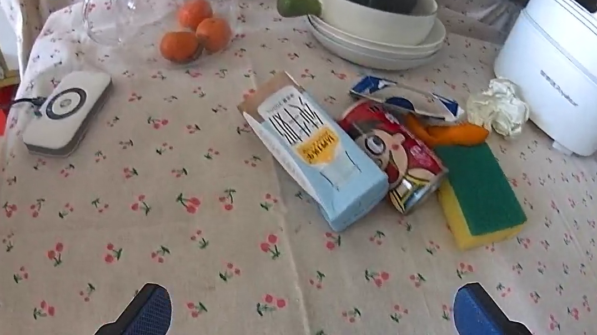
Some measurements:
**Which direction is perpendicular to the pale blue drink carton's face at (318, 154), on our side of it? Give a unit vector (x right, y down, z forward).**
(-0.26, -0.36, -0.89)

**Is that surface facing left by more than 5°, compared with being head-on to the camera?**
Yes.

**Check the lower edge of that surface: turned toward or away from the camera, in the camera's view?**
Toward the camera.

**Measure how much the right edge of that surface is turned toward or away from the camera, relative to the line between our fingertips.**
13° toward the camera.

